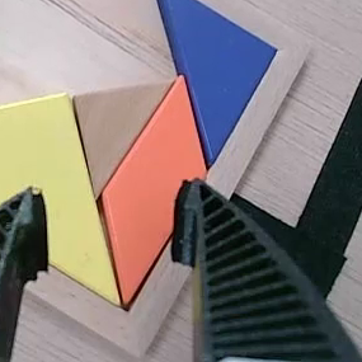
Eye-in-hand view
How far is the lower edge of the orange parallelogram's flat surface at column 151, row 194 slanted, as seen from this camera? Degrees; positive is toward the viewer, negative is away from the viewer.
5
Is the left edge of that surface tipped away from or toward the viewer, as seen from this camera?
Toward.
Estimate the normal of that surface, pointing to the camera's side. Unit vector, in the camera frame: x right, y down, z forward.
(0.30, -0.11, -0.95)
